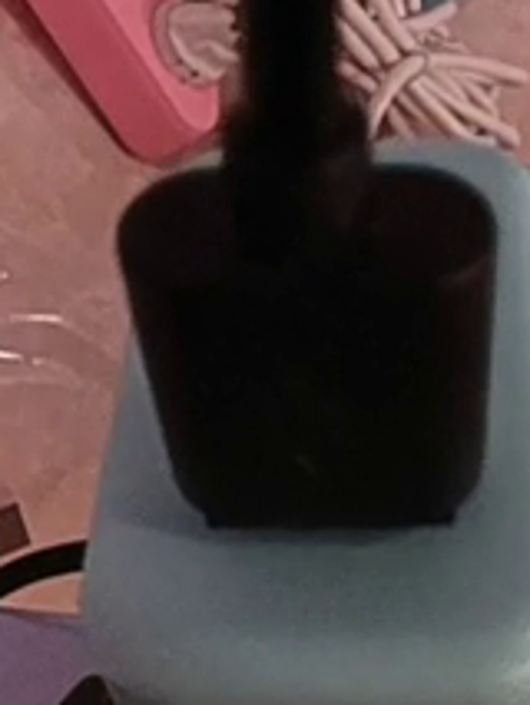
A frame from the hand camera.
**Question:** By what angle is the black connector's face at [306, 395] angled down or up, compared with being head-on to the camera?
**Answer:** 44° down.

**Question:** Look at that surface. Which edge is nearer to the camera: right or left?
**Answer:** The right edge.

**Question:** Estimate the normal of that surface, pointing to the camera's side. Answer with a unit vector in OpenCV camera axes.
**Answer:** (-0.13, 0.66, -0.74)

